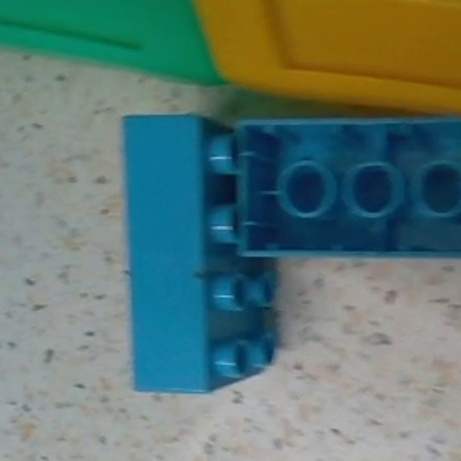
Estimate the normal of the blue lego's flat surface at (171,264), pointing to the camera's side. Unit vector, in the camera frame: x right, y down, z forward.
[-0.44, -0.05, -0.90]
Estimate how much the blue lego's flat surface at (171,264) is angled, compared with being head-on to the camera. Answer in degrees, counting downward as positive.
0
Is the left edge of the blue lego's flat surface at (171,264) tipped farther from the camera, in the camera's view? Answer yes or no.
yes
